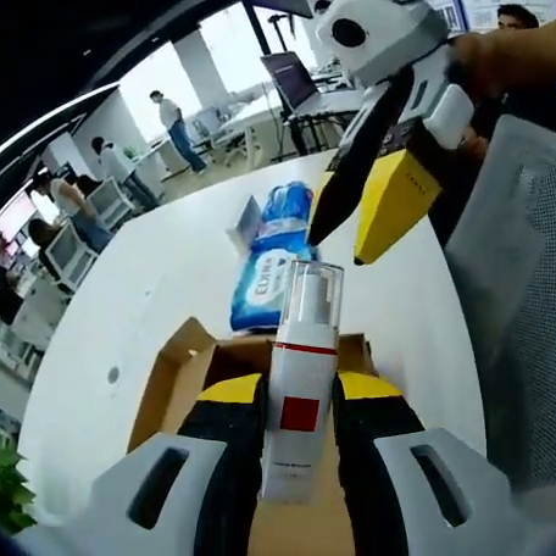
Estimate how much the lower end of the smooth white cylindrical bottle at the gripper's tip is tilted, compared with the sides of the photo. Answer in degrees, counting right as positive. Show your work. Ends: lower (284, 504); upper (315, 260)
Result: -7
